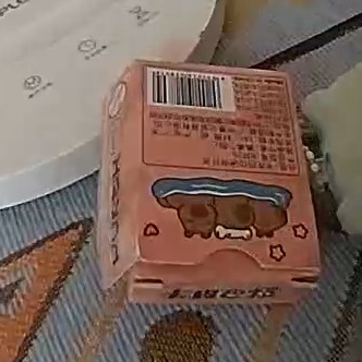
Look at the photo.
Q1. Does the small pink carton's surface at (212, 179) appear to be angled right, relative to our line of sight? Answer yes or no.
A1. yes

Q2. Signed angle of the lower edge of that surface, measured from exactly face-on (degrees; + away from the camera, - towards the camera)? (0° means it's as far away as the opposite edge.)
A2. -32

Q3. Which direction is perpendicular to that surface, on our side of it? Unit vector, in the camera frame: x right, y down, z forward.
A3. x=0.17, y=-0.51, z=-0.84

